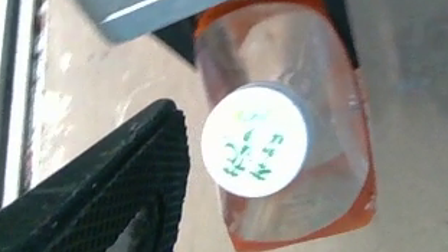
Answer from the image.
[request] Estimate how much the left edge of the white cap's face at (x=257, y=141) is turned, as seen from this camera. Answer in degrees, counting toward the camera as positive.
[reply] -7
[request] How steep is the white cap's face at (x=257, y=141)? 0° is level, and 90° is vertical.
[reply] 16 deg
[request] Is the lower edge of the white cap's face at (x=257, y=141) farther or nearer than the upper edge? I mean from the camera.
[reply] farther
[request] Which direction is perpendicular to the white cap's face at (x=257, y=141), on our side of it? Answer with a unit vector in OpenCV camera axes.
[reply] (-0.18, 0.14, -0.97)
